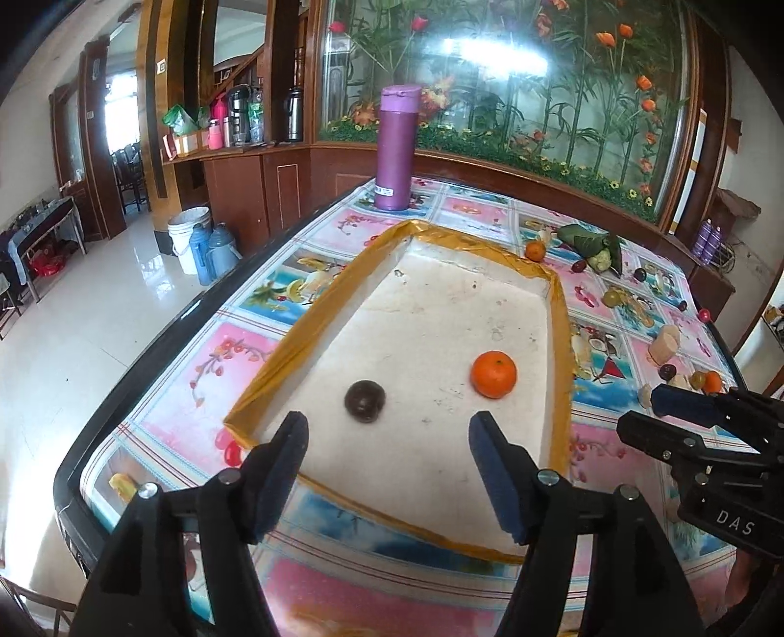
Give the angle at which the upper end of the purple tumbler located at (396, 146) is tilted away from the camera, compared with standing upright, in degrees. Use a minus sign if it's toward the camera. 1
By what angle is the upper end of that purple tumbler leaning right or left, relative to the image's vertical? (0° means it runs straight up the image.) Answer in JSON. {"direction": "right", "degrees": 4}
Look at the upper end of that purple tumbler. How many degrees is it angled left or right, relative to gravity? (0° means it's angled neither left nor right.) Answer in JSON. {"direction": "left", "degrees": 1}
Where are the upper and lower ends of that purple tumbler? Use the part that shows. (401, 83) and (392, 210)
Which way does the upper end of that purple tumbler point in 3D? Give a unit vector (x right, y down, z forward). (0.07, -0.77, -0.64)
